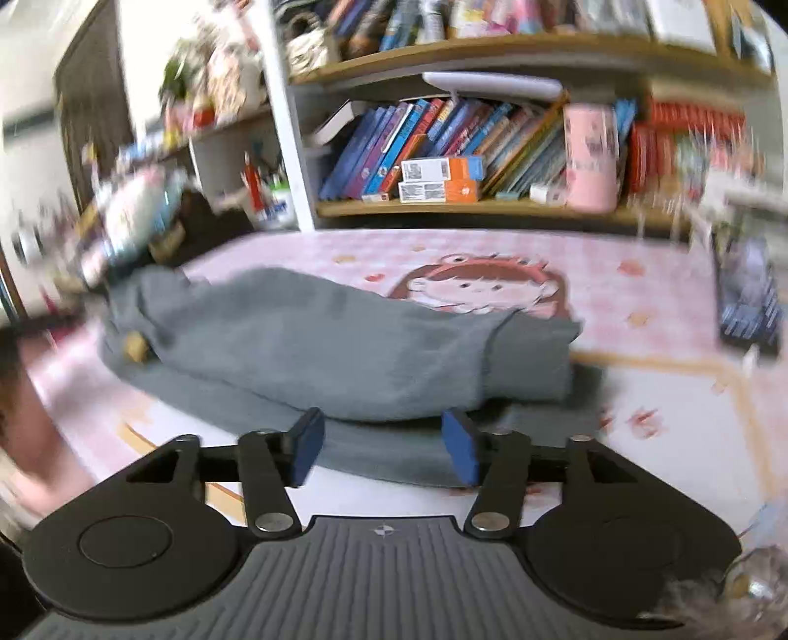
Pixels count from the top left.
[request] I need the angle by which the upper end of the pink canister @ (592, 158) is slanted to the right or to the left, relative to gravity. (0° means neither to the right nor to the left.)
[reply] 1 deg to the left
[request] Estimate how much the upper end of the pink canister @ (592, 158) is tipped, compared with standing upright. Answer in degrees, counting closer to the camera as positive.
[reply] -2
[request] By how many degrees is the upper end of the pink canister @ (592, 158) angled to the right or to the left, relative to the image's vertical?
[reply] 3 deg to the left
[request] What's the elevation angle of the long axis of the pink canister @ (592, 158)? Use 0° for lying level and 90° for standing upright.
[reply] 88 deg
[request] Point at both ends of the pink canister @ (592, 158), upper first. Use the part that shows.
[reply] (587, 104) and (593, 213)
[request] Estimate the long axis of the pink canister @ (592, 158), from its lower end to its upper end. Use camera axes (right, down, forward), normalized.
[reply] x=-0.14, y=-0.88, z=-0.45
